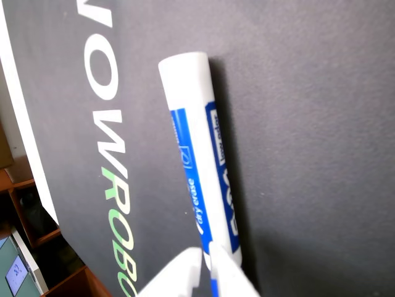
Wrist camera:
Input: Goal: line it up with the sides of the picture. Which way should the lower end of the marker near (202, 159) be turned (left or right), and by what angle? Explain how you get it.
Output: Ends: lower (226, 268); upper (180, 54)
Result: Turn it 12 degrees left
